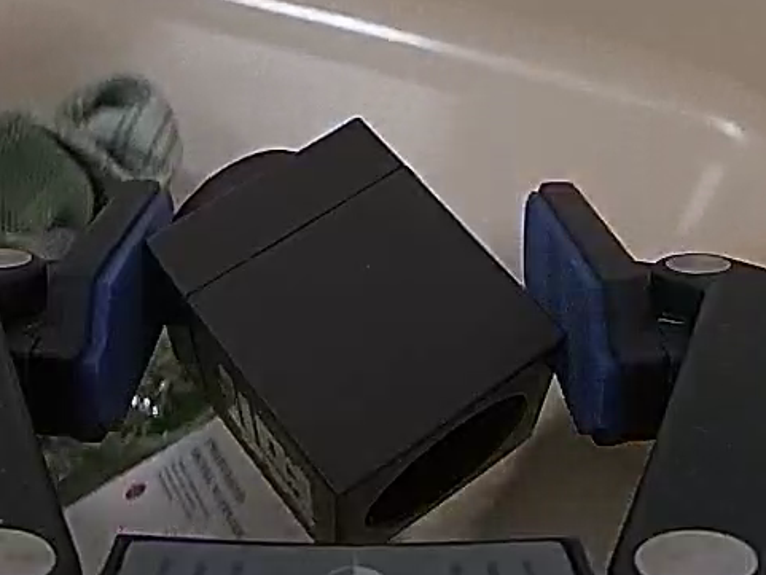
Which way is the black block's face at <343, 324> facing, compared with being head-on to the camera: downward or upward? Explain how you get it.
Normal (right, down, forward): (0.04, -0.48, -0.88)
Result: Up.

